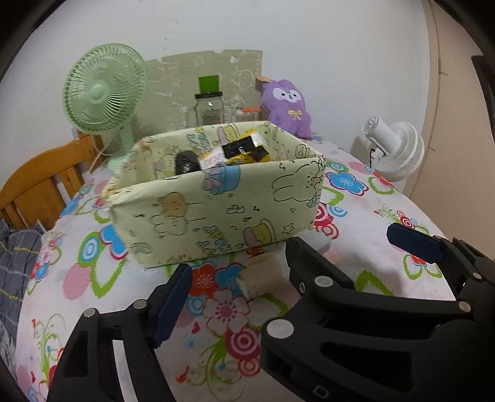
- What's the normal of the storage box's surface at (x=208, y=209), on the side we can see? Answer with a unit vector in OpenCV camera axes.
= x=0.29, y=0.57, z=-0.77
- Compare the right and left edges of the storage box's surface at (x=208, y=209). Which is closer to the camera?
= the left edge
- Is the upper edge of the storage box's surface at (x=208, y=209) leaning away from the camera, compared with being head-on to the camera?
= nope
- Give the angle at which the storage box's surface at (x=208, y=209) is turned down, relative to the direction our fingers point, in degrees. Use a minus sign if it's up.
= 26
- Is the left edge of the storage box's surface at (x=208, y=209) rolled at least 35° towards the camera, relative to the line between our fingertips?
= nope
